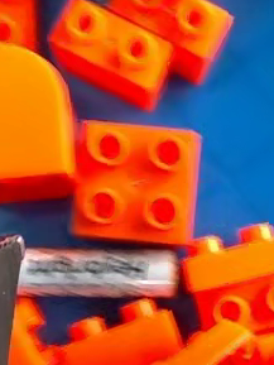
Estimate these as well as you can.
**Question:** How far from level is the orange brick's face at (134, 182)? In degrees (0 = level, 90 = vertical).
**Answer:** 6 degrees

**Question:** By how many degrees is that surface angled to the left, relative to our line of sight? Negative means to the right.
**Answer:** 2

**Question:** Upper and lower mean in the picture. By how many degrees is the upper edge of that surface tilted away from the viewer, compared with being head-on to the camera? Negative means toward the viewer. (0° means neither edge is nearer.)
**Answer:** 8

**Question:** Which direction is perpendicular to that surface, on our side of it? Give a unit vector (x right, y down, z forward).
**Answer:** x=-0.02, y=-0.14, z=-0.99

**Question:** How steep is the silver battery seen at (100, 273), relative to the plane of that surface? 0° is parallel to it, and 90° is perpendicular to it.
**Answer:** 2 degrees

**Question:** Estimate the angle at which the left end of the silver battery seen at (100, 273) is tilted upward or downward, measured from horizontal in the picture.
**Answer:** 0 degrees

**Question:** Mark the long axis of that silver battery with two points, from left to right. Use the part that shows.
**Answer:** (19, 273) and (178, 274)

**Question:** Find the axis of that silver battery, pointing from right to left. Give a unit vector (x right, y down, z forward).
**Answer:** x=-1.00, y=-0.01, z=-0.01

